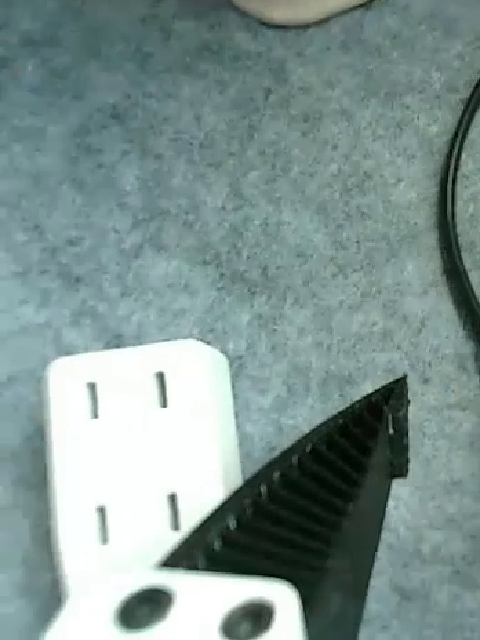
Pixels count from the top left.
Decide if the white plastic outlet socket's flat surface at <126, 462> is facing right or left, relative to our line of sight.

Left.

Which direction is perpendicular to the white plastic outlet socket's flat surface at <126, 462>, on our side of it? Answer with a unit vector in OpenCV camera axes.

[-0.16, -0.28, -0.95]

